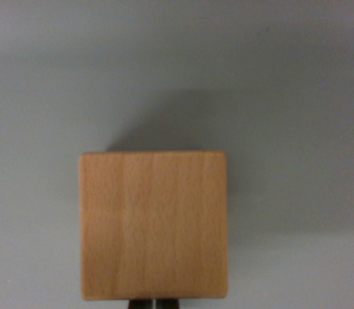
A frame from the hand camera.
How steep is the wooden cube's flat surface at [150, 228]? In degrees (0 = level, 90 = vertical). 1 degree.
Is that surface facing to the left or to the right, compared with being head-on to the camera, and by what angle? 0 degrees.
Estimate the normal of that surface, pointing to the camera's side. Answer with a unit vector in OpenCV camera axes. x=0.06, y=0.03, z=-1.00
